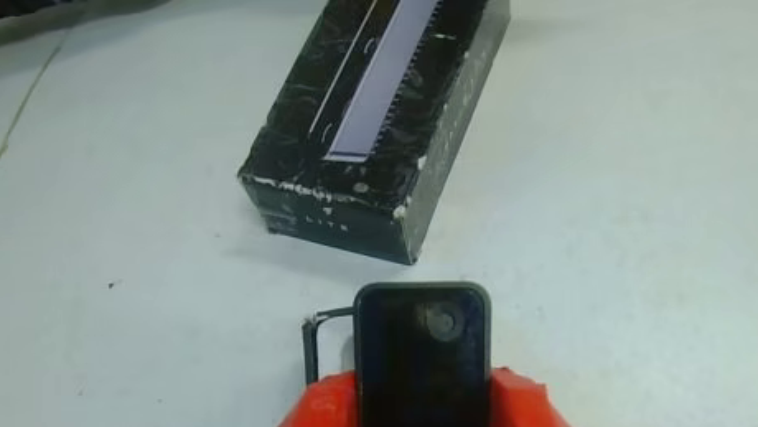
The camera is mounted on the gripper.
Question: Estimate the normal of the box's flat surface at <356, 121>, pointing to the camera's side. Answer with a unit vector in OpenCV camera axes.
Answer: (-0.17, -0.62, -0.76)

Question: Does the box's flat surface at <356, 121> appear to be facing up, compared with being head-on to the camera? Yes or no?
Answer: Yes

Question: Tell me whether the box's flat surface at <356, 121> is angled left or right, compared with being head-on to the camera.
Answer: Left

